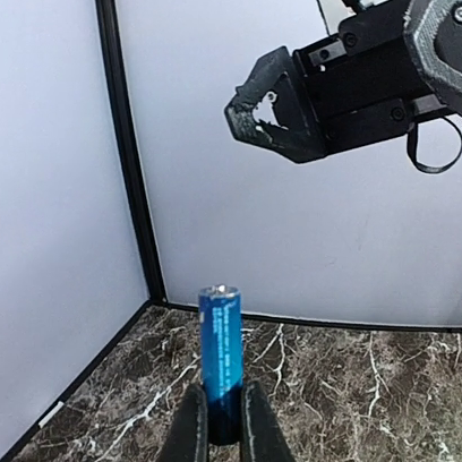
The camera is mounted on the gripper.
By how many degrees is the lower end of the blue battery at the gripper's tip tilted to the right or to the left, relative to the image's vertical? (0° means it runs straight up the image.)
0°
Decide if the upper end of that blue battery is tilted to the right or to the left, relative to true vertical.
right
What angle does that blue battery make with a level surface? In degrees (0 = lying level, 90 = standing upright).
61°
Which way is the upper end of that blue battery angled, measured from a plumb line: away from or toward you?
away
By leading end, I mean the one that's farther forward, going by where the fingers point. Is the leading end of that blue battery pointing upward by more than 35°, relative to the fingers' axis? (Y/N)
Y
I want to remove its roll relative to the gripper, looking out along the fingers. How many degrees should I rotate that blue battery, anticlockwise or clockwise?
turn it 1° anticlockwise
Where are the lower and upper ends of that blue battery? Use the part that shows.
(x=222, y=444) and (x=221, y=285)
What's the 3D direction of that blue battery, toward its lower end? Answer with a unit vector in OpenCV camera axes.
[0.01, 1.00, -0.06]
